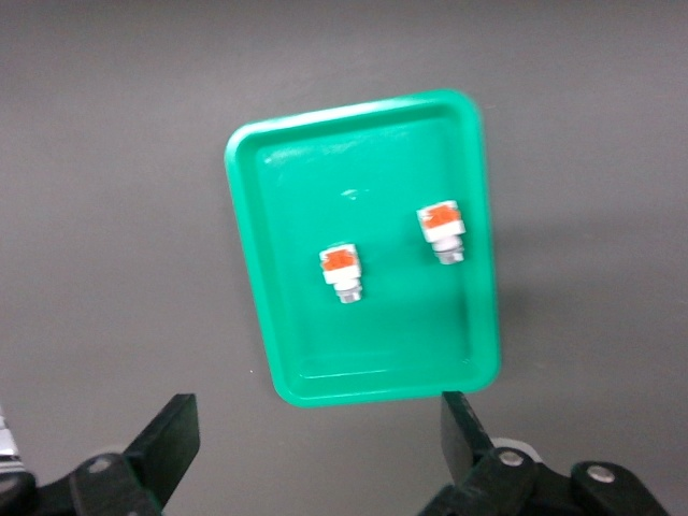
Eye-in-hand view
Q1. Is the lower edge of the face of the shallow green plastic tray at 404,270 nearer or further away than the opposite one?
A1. Further away

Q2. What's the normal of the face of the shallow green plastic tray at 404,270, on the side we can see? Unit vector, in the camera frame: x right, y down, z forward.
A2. x=-0.09, y=0.23, z=-0.97

